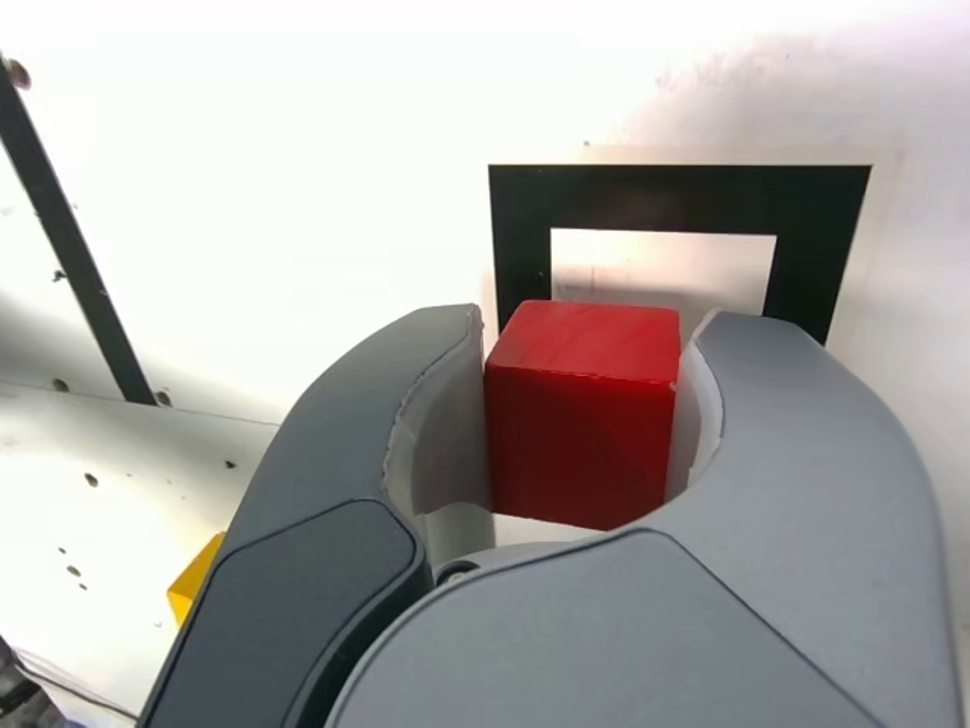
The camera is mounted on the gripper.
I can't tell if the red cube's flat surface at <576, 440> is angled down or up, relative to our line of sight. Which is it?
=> down
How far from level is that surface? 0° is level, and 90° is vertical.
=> 7 degrees
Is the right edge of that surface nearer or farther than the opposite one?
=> nearer
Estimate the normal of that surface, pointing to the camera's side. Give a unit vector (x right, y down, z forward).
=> (-0.30, 0.40, -0.86)
